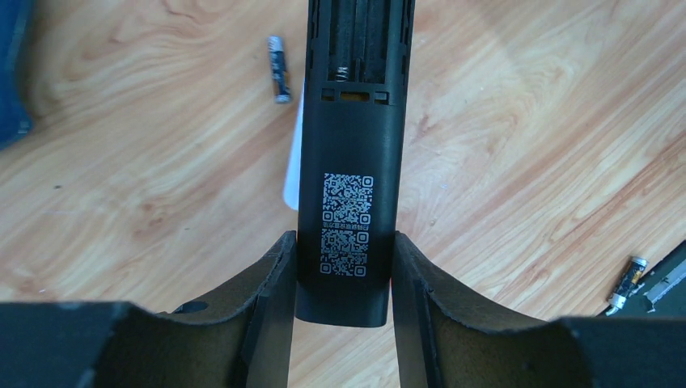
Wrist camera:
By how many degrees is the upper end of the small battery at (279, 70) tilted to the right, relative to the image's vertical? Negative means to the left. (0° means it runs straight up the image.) -9
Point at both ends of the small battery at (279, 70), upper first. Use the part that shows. (274, 35) and (284, 103)
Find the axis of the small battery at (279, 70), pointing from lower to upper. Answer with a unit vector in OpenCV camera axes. (-0.14, -0.99, -0.08)
